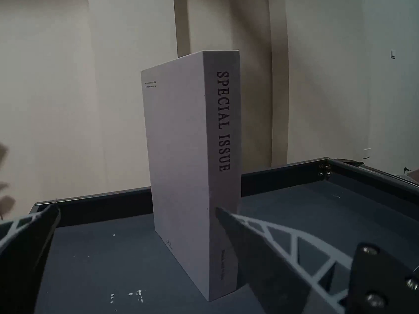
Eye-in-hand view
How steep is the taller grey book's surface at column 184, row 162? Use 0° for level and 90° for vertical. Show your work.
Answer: Normal (right, down, forward): [-0.82, 0.19, -0.53]
Up: [-0.01, -0.96, -0.29]
Result: 89 deg.
